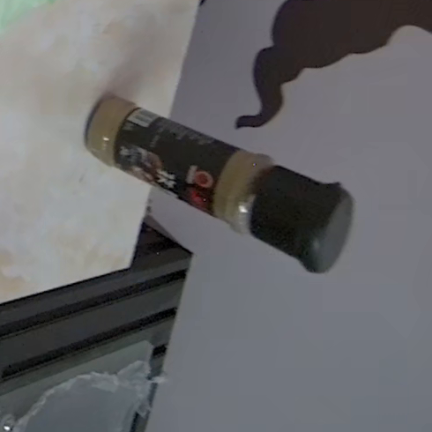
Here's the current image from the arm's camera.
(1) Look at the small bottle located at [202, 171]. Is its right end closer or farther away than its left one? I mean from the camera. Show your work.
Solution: Ends: right [345, 243]; left [90, 115]
Axis, left to right (right, down, forward): [0.86, 0.43, -0.28]
Result: Closer
